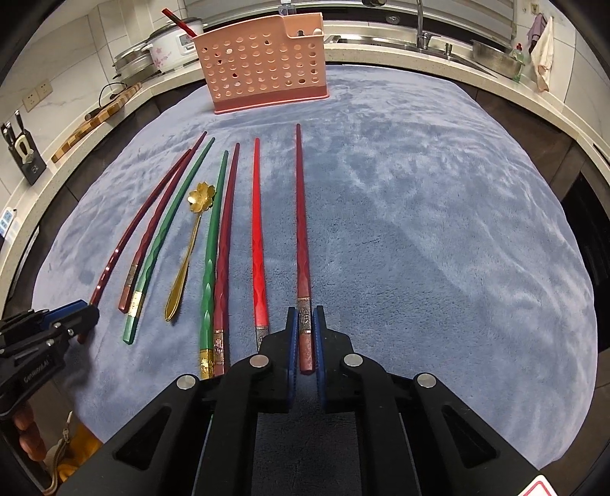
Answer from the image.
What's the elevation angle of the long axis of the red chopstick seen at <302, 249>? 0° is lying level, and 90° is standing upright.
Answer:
1 degree
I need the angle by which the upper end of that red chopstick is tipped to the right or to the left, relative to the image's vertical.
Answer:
2 degrees left
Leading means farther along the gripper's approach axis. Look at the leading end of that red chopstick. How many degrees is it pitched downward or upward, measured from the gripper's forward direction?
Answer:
42 degrees up
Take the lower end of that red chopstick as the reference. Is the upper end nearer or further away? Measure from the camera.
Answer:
further away
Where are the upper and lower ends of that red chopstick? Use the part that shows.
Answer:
<298, 124> and <307, 374>
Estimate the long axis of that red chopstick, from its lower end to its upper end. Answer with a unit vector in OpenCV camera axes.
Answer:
x=-0.04, y=-0.82, z=0.57
